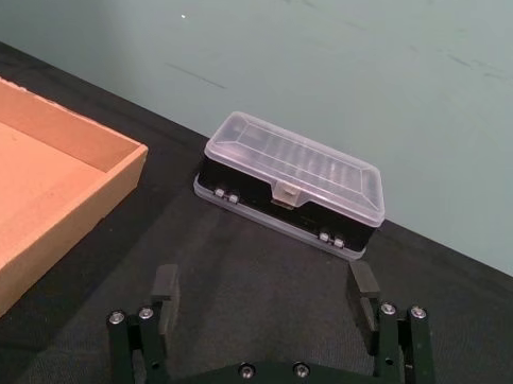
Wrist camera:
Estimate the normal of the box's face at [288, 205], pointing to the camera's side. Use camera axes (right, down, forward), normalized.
(-0.20, 0.53, -0.82)

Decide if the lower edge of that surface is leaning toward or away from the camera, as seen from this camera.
Away.

